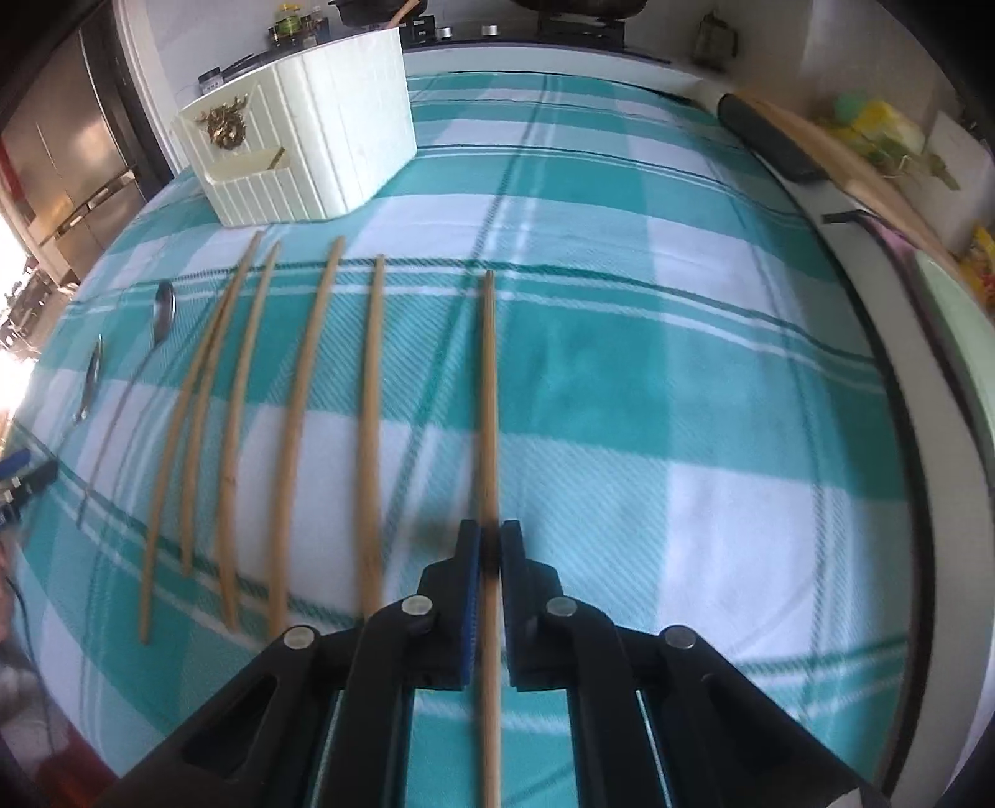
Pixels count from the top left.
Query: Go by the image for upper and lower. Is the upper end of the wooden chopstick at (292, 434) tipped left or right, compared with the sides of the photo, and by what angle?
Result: right by 9 degrees
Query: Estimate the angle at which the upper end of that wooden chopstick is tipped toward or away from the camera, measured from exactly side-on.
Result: away by 31 degrees
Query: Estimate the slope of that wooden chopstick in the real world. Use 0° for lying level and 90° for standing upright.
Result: 0 degrees
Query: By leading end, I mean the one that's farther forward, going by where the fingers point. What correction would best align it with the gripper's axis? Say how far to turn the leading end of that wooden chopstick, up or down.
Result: turn it down by 50 degrees
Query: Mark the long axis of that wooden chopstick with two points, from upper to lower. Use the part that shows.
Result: (341, 236) and (280, 637)
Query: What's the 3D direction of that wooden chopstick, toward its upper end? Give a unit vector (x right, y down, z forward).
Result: [-0.08, -0.87, 0.49]
